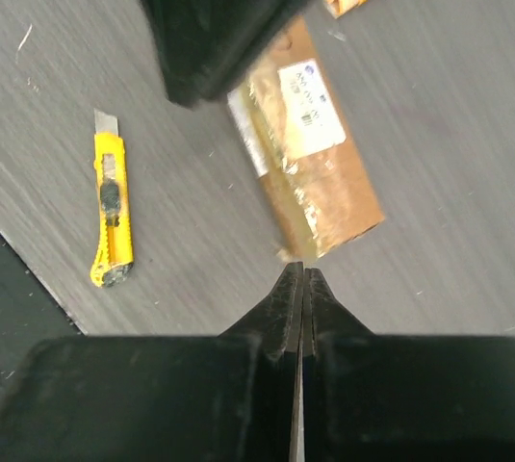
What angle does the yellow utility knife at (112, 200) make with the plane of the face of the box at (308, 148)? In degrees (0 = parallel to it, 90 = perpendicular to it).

0°

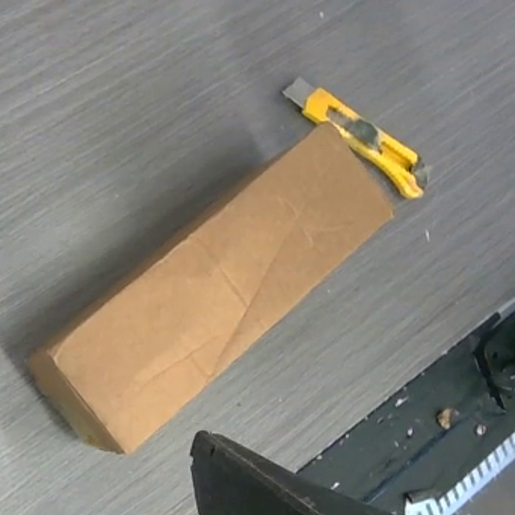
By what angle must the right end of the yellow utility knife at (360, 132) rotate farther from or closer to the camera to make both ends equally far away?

turn it closer to the camera by 31°

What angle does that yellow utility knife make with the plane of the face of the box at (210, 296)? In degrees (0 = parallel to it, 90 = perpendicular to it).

8°

